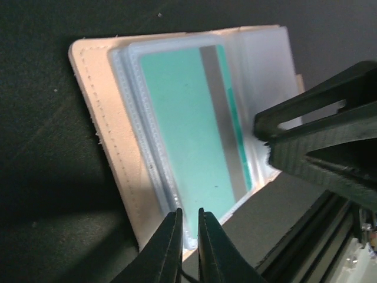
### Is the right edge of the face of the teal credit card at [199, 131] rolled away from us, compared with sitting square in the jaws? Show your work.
Normal (right, down, forward): x=0.67, y=0.01, z=-0.74
Line between the fingertips: x=1.00, y=0.00, z=-0.02
Result: yes

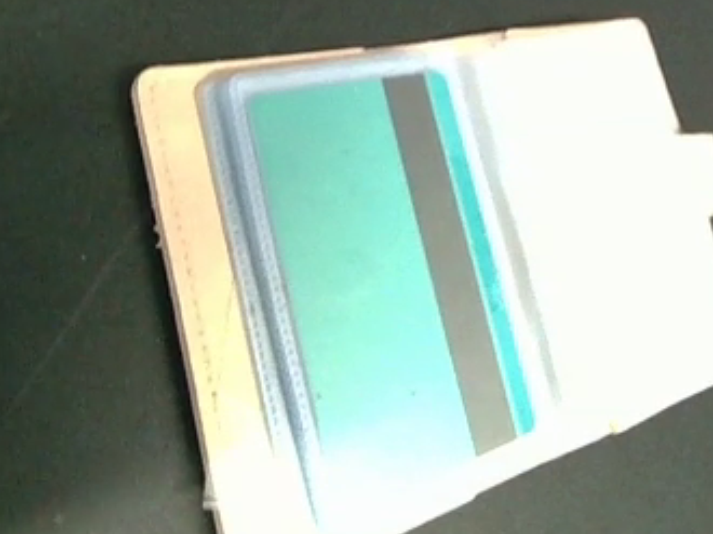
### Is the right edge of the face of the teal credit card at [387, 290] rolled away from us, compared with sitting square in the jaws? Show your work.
Normal (right, down, forward): x=0.49, y=-0.08, z=-0.87
Line between the fingertips: x=1.00, y=0.01, z=0.00
Result: yes

